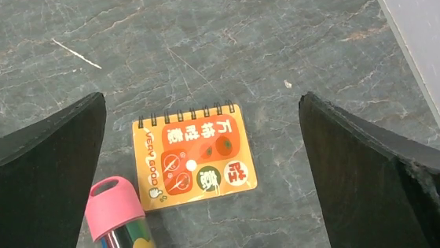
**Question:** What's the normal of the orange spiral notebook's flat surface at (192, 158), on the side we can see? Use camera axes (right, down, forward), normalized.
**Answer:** [0.10, -0.24, -0.97]

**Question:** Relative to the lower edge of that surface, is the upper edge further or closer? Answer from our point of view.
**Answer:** Further.

